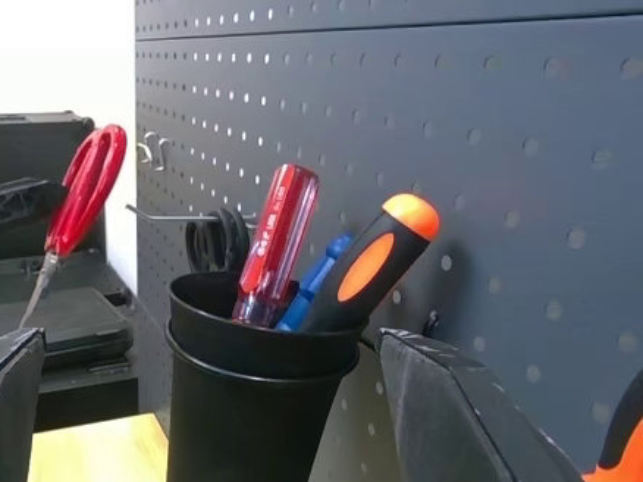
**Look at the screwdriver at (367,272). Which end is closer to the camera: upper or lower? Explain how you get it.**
Ends: upper (429,204); lower (309,336)
Axis, lower to upper (right, down, forward): x=0.62, y=-0.76, z=-0.22
Result: Upper

